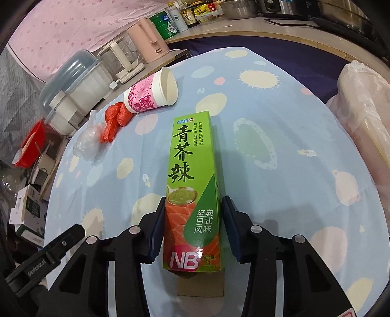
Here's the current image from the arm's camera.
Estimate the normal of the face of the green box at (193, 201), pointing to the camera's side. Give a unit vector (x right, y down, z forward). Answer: (-0.23, -0.56, -0.79)
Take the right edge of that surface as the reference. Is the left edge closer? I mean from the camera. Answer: nope
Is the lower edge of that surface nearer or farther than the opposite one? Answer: nearer
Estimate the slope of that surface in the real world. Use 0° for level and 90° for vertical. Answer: 7°
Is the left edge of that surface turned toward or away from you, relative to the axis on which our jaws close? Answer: away
